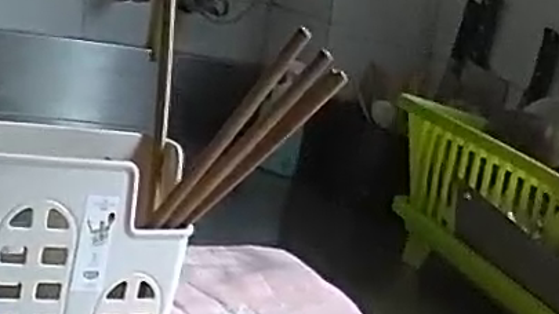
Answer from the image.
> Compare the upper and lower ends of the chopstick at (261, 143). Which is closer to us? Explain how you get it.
Ends: upper (338, 63); lower (181, 221)
Axis, lower to upper (right, down, forward): (0.72, -0.66, -0.20)
Result: the upper end
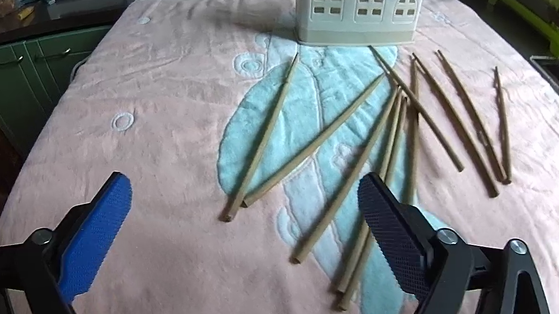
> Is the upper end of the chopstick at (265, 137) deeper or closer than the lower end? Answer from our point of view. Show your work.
Ends: upper (300, 50); lower (228, 223)
Axis, lower to upper (right, down, forward): (0.26, -0.75, 0.61)
Result: deeper
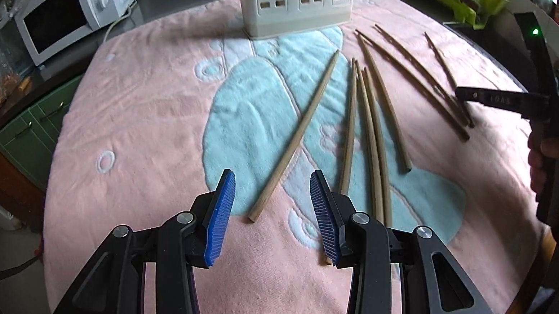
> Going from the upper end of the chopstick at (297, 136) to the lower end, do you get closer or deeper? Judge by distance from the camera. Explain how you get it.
Ends: lower (251, 221); upper (339, 50)
Axis, upper to lower (right, down, forward): (-0.43, 0.78, -0.46)
Result: closer
